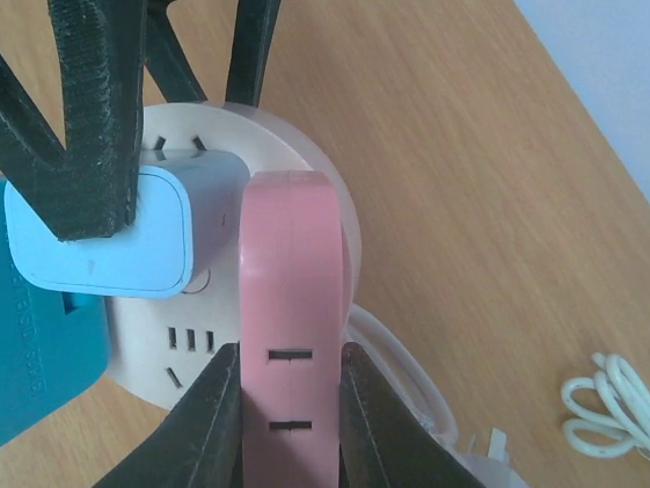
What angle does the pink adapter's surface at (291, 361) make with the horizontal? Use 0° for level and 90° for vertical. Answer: 29°
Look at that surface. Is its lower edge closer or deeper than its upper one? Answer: Deeper
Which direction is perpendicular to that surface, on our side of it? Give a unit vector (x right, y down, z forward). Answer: [0.08, 0.10, -0.99]
